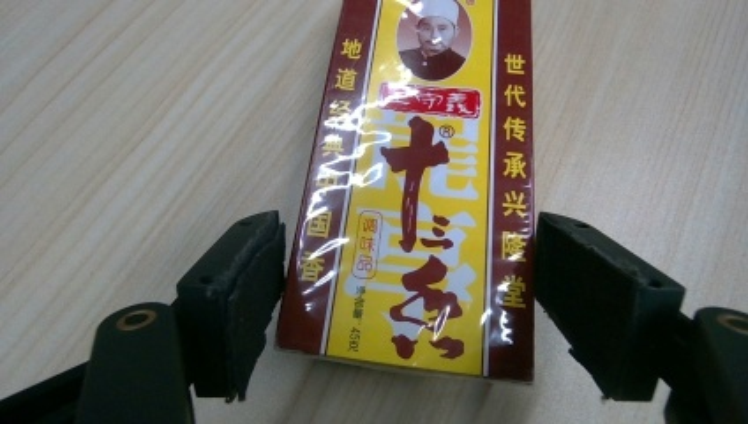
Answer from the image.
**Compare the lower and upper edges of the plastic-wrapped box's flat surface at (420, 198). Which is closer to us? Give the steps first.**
Normal (right, down, forward): (-0.02, -0.32, -0.95)
Result: the lower edge

